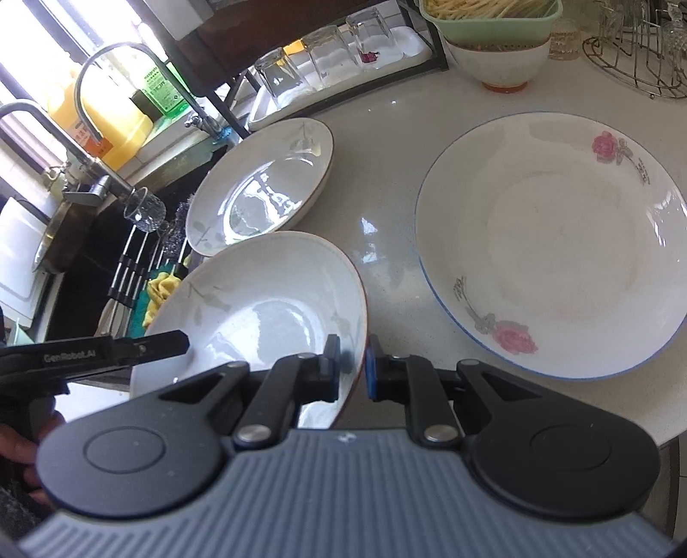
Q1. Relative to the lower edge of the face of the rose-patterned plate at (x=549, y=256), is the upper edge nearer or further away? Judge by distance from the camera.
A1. Further away

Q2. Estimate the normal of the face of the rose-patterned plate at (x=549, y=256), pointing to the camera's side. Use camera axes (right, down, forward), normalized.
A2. x=-0.40, y=-0.43, z=-0.81

